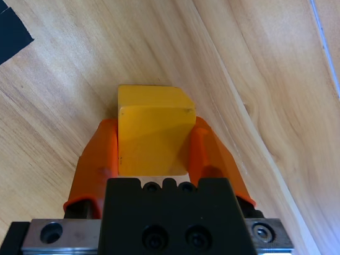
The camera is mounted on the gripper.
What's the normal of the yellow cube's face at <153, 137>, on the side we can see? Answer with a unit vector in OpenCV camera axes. [0.17, 0.42, -0.89]
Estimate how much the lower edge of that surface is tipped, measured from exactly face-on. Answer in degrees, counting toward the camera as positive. -27
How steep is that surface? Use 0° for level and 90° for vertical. 5°
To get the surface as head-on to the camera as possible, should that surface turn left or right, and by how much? turn it left by 7°
